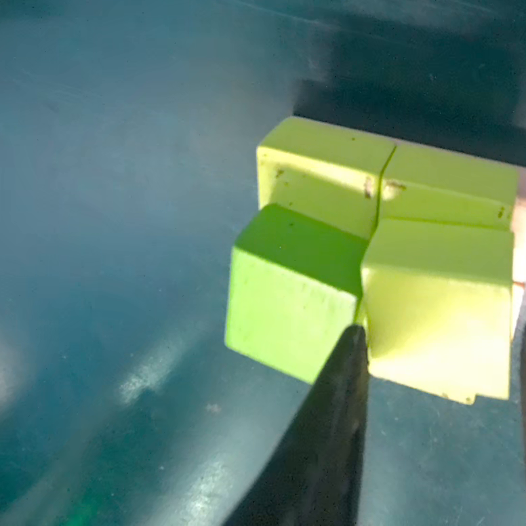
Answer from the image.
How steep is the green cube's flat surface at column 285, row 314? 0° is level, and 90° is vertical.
6°
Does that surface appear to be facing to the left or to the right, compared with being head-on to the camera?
Left
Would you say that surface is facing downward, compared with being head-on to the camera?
Yes
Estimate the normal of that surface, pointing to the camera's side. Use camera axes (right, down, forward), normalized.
[-0.49, 0.55, -0.68]
